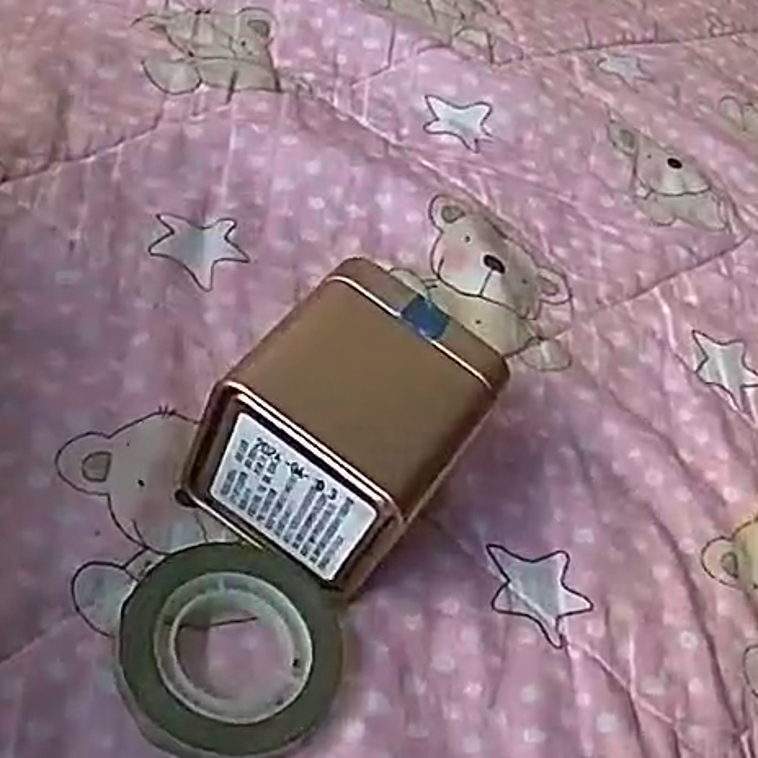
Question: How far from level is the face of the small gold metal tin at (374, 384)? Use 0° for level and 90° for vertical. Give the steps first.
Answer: Normal (right, down, forward): [0.34, -0.54, -0.77]
Up: [0.34, -0.59, -0.74]
Result: 3°

